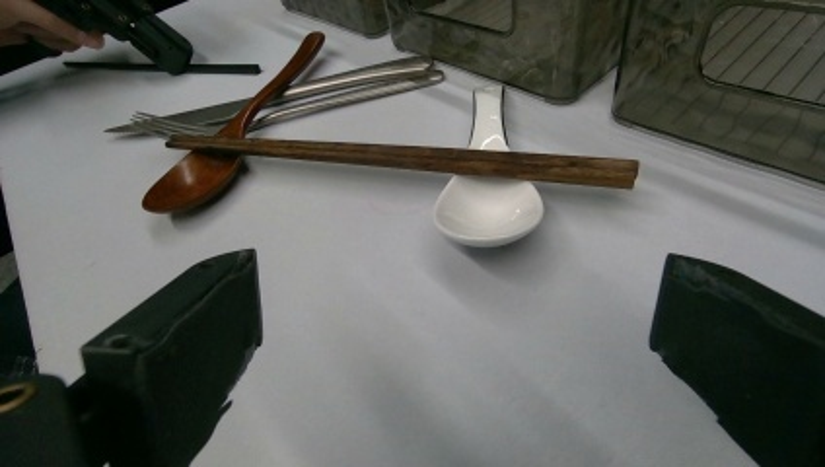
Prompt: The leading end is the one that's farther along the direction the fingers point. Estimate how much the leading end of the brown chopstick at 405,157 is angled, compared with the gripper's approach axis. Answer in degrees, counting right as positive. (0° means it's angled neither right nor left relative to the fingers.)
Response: -65

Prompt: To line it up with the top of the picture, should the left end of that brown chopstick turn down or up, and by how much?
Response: turn it down by 4°

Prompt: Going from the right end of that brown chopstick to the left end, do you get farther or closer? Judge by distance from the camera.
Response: farther

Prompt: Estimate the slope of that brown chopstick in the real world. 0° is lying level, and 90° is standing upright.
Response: 1°

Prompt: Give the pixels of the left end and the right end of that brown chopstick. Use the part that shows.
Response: 166,141 and 637,174

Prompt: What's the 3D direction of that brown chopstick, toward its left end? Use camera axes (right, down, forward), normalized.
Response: [-0.91, -0.13, 0.39]

